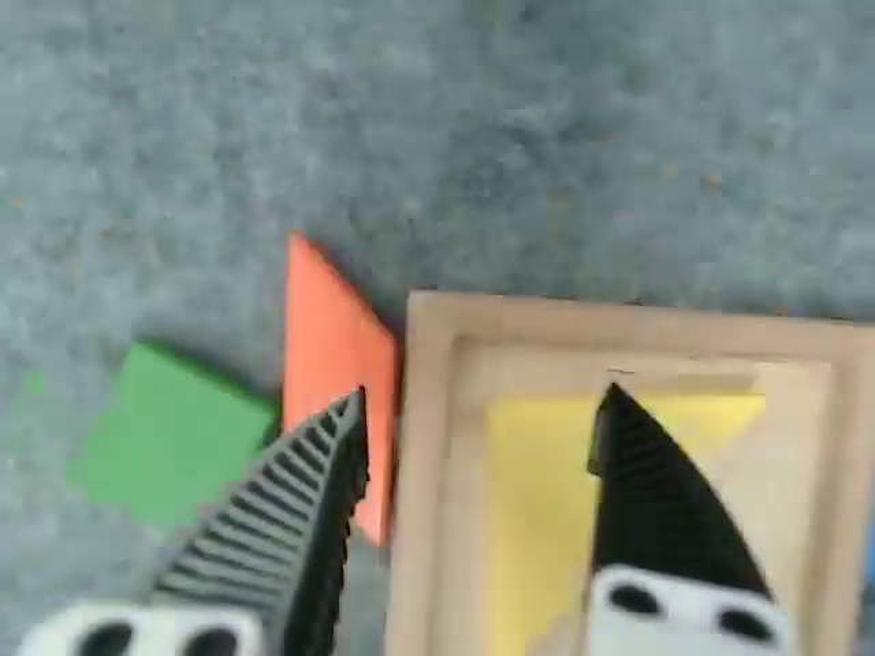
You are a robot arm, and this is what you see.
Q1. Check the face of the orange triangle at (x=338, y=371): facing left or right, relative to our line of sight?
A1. left

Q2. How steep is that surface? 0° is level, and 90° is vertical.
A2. 10°

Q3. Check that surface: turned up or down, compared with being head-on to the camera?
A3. down

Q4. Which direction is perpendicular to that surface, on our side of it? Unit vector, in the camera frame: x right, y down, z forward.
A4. [-0.08, 0.14, -0.99]

